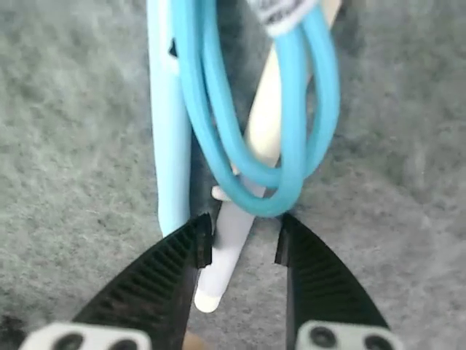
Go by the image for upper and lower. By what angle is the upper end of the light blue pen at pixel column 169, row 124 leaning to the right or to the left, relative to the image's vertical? 5° to the left
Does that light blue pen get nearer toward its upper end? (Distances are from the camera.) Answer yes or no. Yes
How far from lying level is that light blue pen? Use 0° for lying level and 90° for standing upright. 1°
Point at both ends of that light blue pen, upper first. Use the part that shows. column 158, row 0 and column 178, row 235
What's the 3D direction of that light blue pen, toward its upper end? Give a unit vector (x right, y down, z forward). (0.04, -0.82, -0.58)
